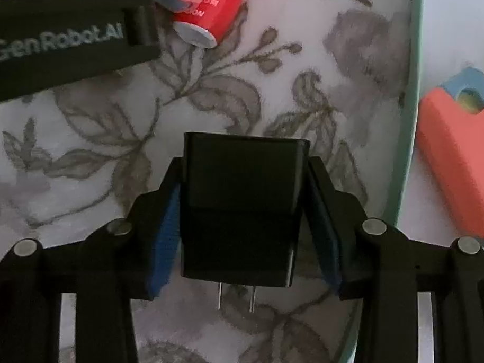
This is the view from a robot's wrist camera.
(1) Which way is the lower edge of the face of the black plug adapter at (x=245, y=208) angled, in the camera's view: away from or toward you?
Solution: away
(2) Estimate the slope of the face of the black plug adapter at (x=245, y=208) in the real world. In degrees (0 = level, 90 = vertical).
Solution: 9°
